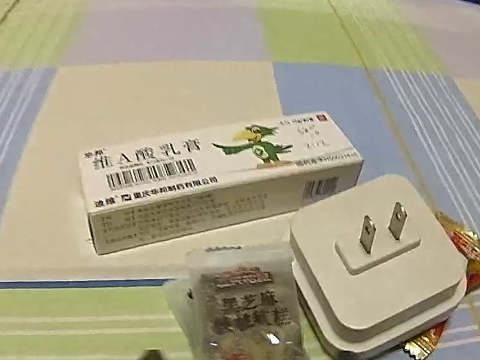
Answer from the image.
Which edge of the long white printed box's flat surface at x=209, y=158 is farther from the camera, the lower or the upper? Upper
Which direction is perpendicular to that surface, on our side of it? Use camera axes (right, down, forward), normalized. [0.10, -0.70, -0.70]
